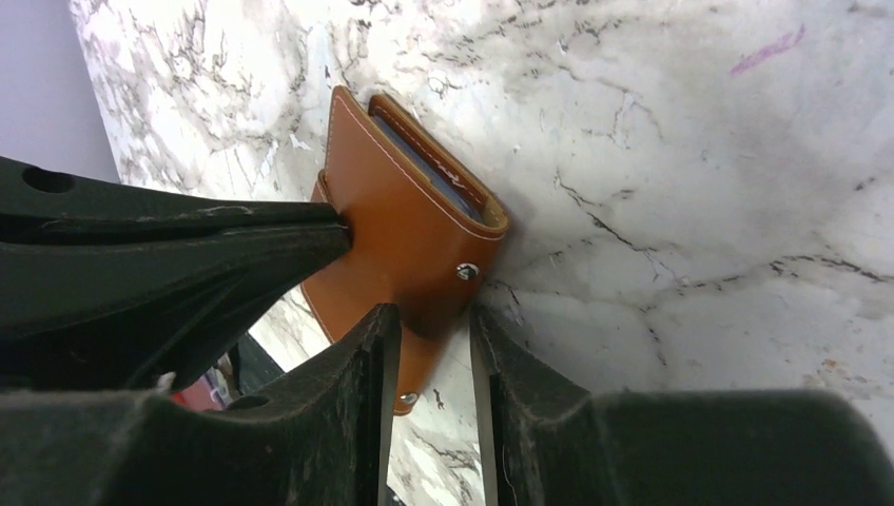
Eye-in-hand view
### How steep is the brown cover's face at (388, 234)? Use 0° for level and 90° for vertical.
2 deg.

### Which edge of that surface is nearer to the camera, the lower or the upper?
Upper.

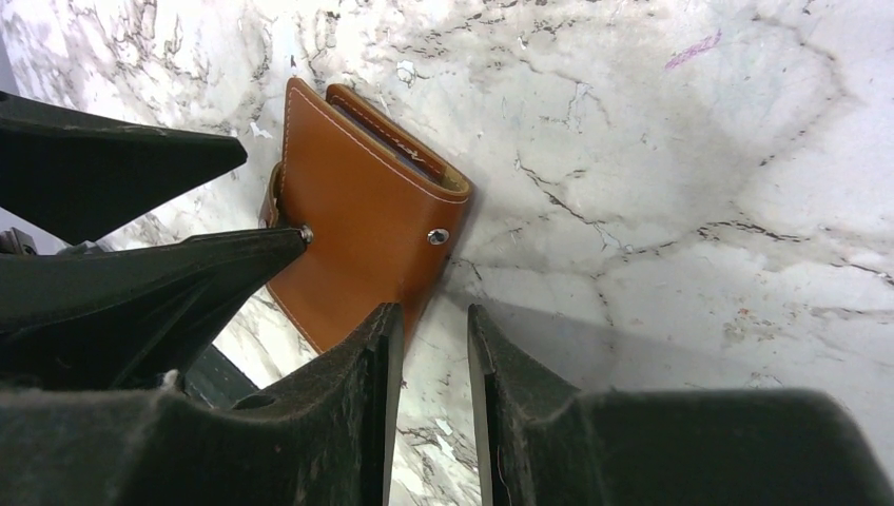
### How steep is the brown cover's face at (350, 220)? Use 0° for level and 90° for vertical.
2 deg.

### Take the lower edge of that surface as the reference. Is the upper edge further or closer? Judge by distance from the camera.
Closer.

